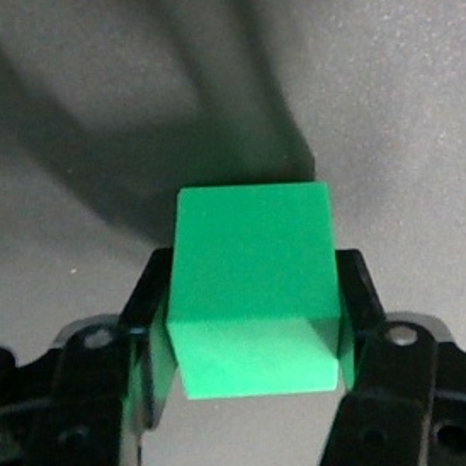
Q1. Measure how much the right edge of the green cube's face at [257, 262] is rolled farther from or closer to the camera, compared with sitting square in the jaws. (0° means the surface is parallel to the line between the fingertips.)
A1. 3 degrees farther from the camera.

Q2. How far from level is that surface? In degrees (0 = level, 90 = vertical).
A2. 84 degrees.

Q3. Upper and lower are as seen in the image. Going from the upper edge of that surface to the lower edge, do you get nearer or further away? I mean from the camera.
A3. Nearer.

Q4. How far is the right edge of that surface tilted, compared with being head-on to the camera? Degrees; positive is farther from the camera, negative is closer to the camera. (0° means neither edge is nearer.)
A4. -1

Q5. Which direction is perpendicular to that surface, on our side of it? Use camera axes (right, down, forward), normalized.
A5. [-0.04, -0.49, -0.87]

